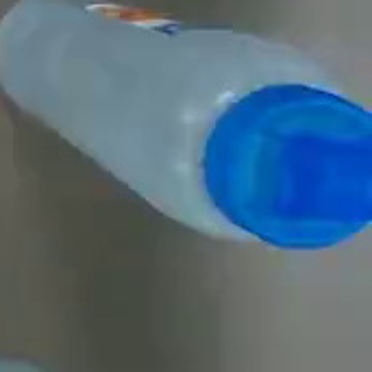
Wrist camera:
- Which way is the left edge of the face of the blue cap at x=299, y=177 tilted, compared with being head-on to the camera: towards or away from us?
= towards
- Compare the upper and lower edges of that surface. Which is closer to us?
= upper
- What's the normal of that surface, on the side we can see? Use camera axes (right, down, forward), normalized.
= (0.21, 0.18, -0.96)
